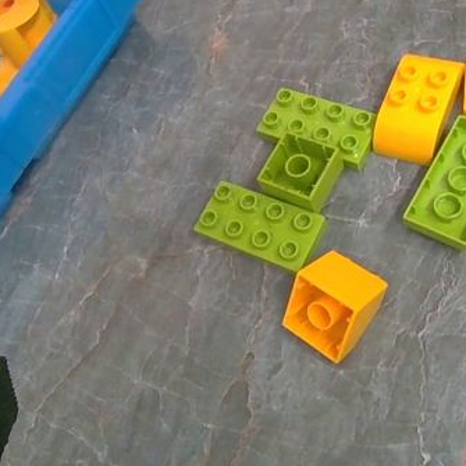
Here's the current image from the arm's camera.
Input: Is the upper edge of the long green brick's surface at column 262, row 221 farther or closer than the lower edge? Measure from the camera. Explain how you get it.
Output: Normal (right, down, forward): x=-0.33, y=-0.38, z=-0.87
Result: Farther.
